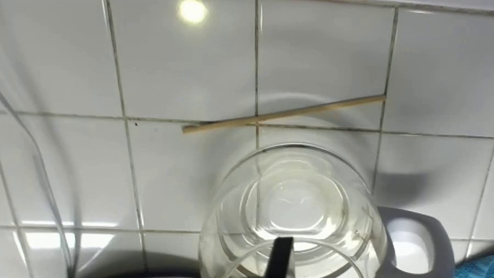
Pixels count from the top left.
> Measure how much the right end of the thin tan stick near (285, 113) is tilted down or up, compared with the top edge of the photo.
10 degrees up
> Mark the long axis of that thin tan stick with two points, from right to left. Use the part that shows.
(385, 97) and (182, 131)
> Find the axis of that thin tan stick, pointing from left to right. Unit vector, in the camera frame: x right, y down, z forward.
[0.97, -0.18, -0.16]
